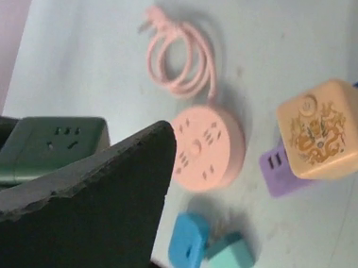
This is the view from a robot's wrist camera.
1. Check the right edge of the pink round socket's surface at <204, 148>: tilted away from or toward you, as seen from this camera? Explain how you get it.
Normal (right, down, forward): (-0.68, -0.01, -0.73)
Result: Toward me.
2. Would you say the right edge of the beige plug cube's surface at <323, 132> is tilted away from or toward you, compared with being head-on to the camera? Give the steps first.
Normal (right, down, forward): (-0.71, -0.10, -0.70)
Result: Toward me.
